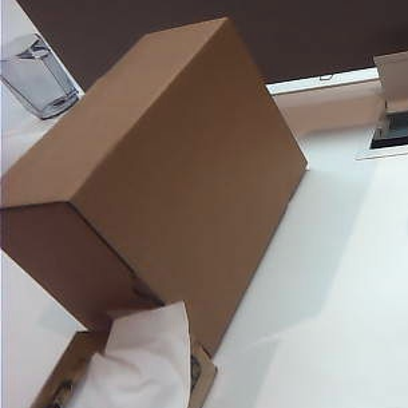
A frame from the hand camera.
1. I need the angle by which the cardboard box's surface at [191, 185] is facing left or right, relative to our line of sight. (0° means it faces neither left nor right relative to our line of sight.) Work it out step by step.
Normal (right, down, forward): x=0.78, y=-0.08, z=-0.63
Result: Right by 50°.
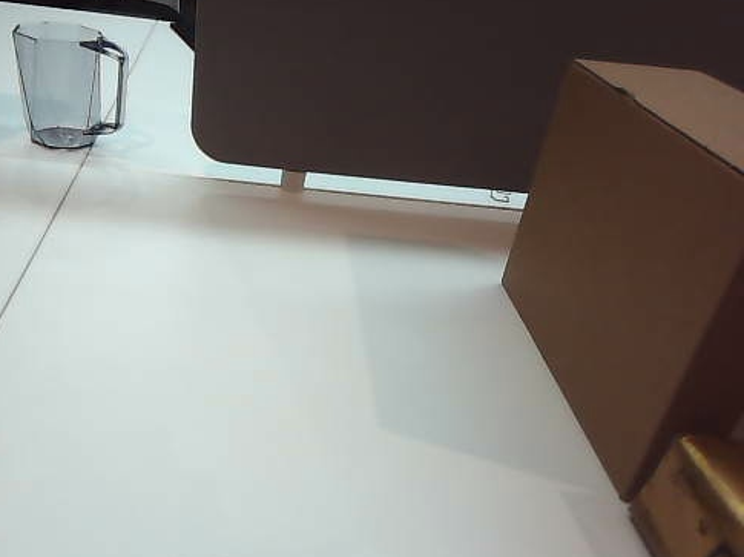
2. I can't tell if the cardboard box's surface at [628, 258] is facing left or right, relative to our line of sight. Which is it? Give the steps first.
Normal (right, down, forward): x=-0.98, y=-0.09, z=-0.18
Result: Left.
